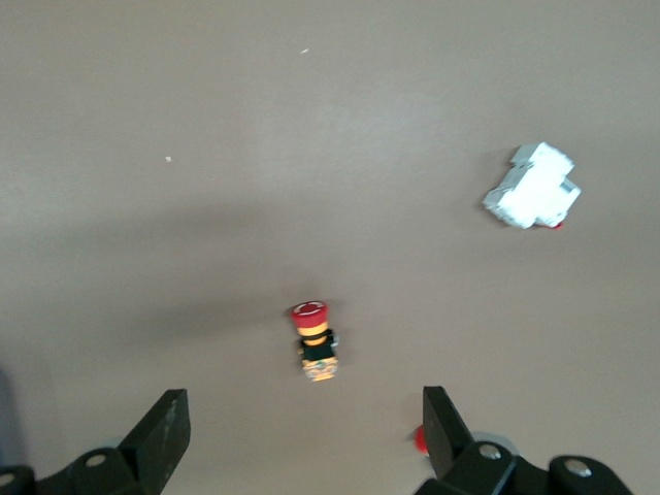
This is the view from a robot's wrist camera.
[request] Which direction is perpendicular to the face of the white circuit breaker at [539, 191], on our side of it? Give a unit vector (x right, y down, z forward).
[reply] (0.08, 0.18, -0.98)
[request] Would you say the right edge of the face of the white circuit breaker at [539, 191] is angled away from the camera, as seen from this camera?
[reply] yes
